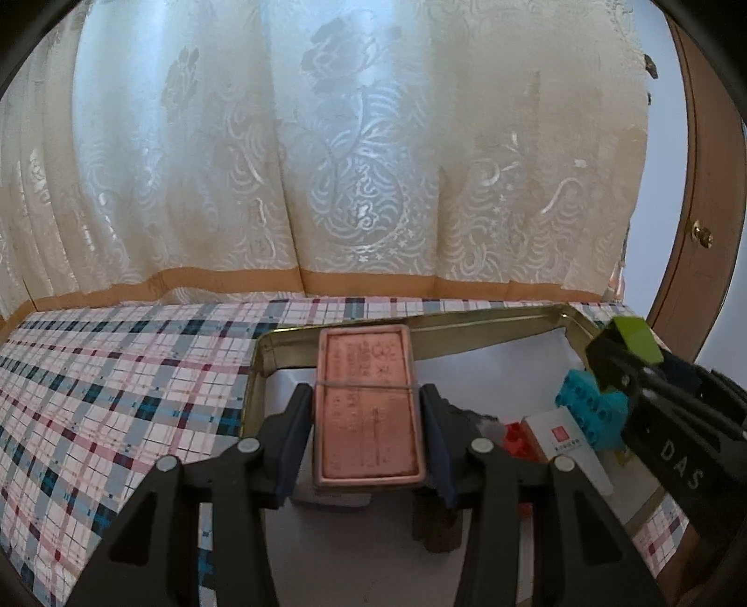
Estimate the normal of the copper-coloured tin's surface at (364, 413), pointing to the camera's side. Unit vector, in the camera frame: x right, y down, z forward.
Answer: x=-0.02, y=-0.71, z=-0.70
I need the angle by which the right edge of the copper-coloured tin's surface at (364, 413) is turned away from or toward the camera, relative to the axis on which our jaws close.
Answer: Toward the camera by 3 deg
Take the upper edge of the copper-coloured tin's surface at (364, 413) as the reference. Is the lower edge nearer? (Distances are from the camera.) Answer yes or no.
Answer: Yes
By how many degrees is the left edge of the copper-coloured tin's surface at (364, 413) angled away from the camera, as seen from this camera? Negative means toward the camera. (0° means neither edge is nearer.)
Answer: 3
